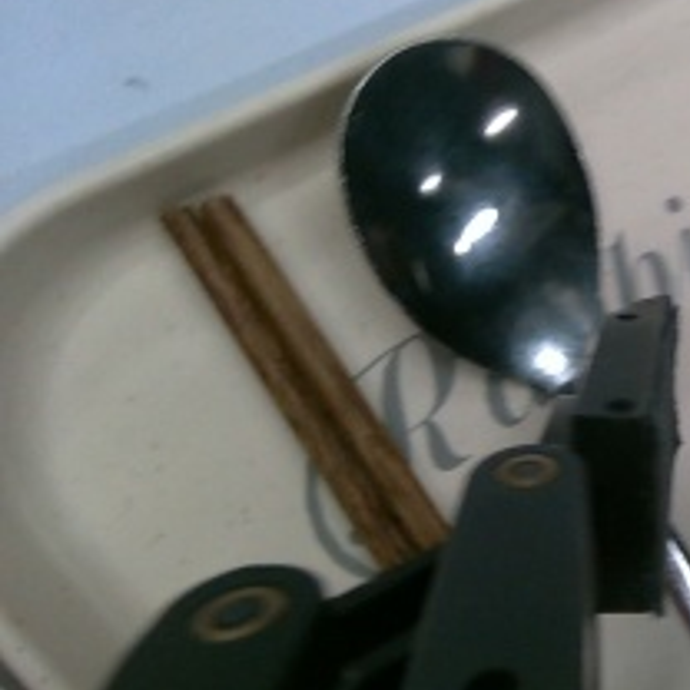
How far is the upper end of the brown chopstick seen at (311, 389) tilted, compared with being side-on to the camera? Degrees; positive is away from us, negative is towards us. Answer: 7
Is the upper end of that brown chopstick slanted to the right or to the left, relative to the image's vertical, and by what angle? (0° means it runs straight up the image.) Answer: 32 degrees left
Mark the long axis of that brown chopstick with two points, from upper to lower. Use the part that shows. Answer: (195, 203) and (416, 557)
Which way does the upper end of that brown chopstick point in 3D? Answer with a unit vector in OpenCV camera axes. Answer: x=-0.48, y=-0.87, z=0.14
